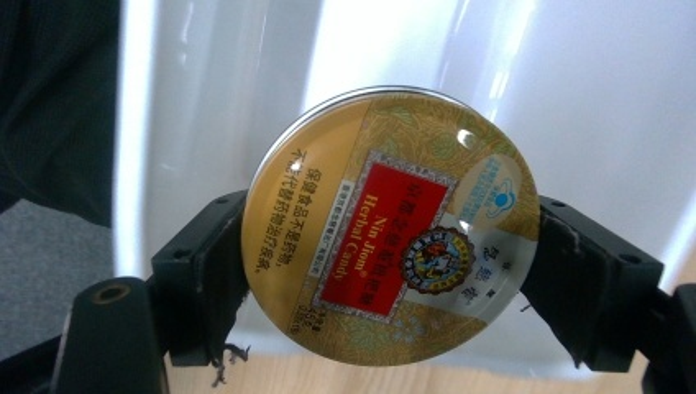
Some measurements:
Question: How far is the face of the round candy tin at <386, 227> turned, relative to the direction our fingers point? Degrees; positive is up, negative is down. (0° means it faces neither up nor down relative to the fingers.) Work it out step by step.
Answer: Normal (right, down, forward): (0.04, 0.33, -0.94)
Fingers: (-0.01, -0.31, 0.95)
Result: -1

